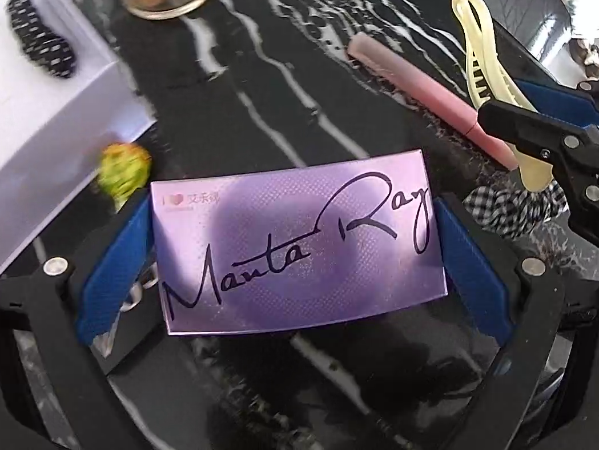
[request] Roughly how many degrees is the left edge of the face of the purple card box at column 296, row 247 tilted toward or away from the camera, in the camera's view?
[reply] toward by 3 degrees
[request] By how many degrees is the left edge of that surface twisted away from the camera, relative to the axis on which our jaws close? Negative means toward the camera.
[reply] -1
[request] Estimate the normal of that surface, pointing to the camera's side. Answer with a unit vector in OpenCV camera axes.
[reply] x=0.06, y=0.02, z=-1.00
